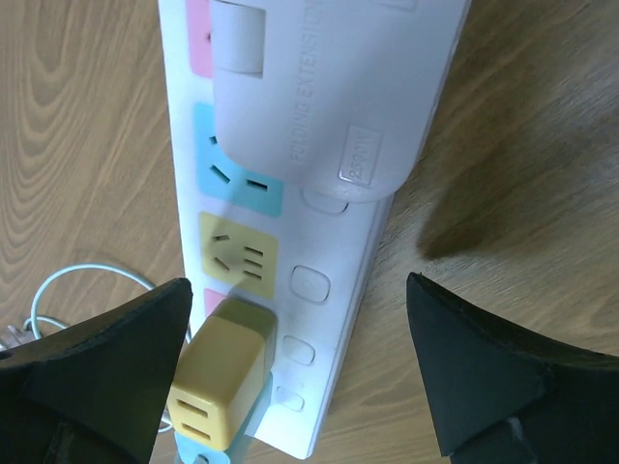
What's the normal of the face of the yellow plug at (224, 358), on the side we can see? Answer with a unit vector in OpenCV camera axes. (0.15, -0.69, -0.71)
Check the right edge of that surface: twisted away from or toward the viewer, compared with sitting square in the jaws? Away.
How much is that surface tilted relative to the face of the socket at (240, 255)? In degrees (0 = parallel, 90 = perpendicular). 82 deg.
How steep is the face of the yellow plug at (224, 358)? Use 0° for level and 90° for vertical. 83 deg.
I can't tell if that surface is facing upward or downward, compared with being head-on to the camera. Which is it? Up.
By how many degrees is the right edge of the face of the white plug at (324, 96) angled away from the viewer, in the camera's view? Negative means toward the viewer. -21
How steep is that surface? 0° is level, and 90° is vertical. 2 deg.
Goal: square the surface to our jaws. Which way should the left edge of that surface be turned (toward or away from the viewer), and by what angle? Turn it toward the viewer by 22 deg.
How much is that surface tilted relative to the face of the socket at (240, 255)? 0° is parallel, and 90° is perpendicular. 1 deg.
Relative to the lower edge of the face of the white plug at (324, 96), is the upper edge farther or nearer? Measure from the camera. Nearer.
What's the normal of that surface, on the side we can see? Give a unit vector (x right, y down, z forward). (-0.39, 0.50, -0.77)
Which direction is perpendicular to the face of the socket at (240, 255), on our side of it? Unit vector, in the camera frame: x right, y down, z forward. (-0.39, 0.51, -0.77)
